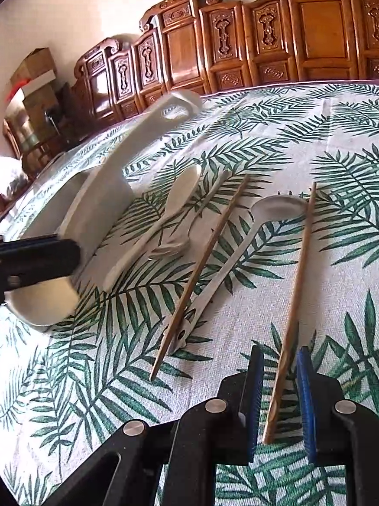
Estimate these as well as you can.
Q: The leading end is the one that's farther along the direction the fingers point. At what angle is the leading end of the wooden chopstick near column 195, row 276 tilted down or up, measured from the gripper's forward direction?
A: Up by 43 degrees.
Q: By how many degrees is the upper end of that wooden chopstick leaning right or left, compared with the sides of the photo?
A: Right by 25 degrees.
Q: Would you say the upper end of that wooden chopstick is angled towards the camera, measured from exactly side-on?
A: No.
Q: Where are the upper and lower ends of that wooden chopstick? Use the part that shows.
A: column 248, row 175 and column 151, row 381
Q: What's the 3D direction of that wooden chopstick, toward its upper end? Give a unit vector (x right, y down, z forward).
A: (0.41, -0.76, 0.52)
